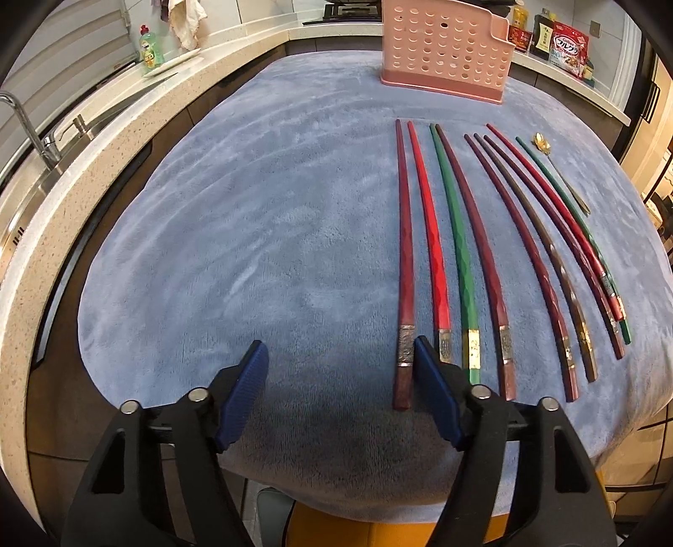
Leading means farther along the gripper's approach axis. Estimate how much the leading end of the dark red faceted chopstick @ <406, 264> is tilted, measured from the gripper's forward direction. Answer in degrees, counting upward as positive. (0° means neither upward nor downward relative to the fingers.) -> 46
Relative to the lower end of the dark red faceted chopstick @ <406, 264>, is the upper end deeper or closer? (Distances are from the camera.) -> Deeper
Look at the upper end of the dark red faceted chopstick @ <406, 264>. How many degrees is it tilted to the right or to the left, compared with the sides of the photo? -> 1° to the left
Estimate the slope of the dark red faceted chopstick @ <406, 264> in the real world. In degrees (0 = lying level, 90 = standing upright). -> 0°
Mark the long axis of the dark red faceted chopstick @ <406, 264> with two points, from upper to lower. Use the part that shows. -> <397, 119> and <400, 410>
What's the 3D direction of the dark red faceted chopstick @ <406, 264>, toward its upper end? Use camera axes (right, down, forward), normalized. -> (0.13, -0.87, 0.47)
